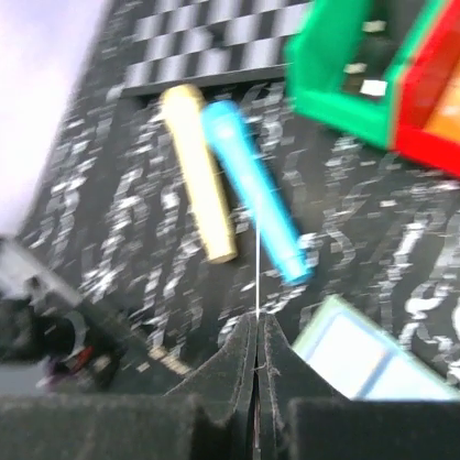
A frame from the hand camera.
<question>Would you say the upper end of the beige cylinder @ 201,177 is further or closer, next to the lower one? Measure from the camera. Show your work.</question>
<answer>Ends: upper 175,86; lower 225,261
Axis, lower to upper (right, down, forward): (-0.27, -0.90, 0.34)
Result: Further.</answer>
